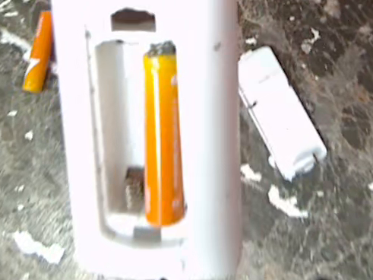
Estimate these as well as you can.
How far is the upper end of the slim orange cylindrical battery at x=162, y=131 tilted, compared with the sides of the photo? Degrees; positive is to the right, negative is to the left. -2
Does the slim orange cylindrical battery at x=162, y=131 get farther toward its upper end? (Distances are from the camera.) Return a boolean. False
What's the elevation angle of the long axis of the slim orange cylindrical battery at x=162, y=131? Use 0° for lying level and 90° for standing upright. 23 degrees
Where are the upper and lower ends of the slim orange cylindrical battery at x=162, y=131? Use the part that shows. x=159, y=43 and x=165, y=225
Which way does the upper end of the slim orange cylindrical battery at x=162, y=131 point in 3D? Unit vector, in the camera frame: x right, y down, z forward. [-0.03, -0.92, -0.39]
